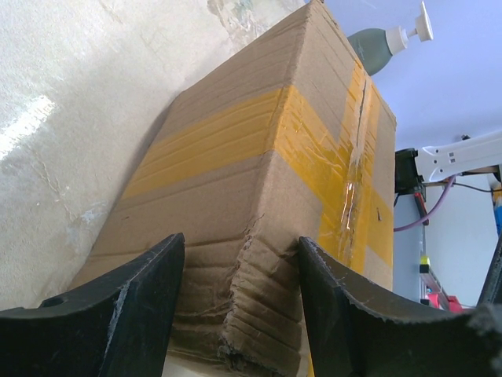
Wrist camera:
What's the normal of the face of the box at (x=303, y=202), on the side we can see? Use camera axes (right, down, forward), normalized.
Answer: (0.70, -0.21, -0.68)
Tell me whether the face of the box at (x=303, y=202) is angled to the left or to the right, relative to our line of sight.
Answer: Right
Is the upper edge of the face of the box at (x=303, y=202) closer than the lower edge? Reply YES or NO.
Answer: NO
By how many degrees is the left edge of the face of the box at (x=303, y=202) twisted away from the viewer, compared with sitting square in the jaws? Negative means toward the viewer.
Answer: -45
